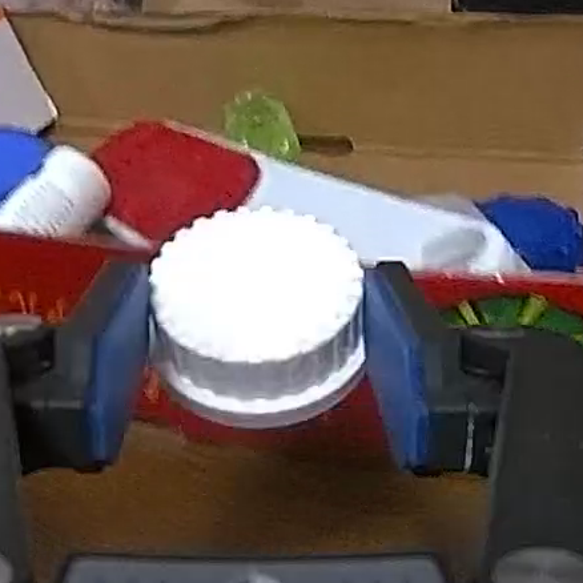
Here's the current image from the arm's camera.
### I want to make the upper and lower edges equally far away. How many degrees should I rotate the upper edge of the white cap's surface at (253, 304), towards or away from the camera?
Turn it 40° towards the camera

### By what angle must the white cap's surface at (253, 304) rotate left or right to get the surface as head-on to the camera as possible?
Turn it 3° right

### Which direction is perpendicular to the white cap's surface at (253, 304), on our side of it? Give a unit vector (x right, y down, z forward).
[-0.02, -0.65, -0.76]

